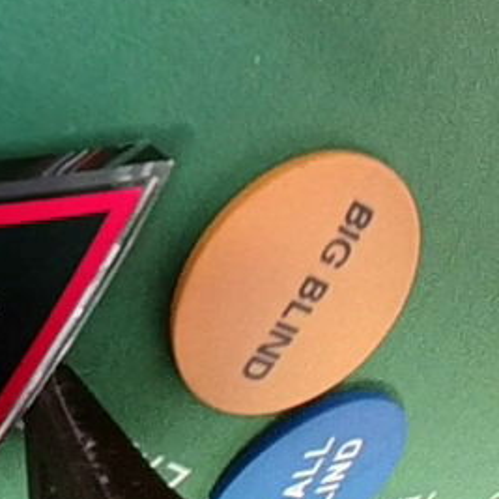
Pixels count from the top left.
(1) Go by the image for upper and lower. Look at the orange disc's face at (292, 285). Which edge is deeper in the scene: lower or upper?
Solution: The lower edge.
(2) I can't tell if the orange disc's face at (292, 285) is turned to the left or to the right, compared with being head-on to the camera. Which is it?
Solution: To the right.
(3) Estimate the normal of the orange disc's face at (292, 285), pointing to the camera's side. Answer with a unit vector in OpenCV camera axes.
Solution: [0.45, 0.42, -0.79]
